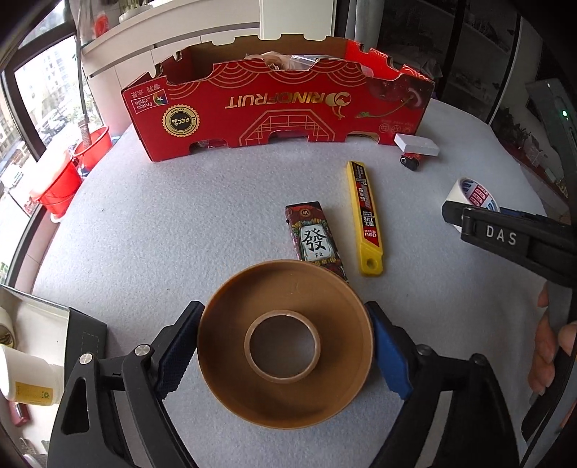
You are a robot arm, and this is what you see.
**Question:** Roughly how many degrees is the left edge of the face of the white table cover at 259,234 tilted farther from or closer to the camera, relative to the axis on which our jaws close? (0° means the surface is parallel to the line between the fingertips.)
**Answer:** 1 deg farther

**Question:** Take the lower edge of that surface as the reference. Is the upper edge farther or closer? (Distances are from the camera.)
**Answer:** Farther

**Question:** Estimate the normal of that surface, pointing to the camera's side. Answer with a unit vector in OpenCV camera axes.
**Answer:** [0.03, -0.55, -0.84]

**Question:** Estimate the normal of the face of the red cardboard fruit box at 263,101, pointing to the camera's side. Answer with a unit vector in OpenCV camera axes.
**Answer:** [0.13, 0.85, -0.51]

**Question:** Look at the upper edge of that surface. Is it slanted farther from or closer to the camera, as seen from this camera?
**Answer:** Closer

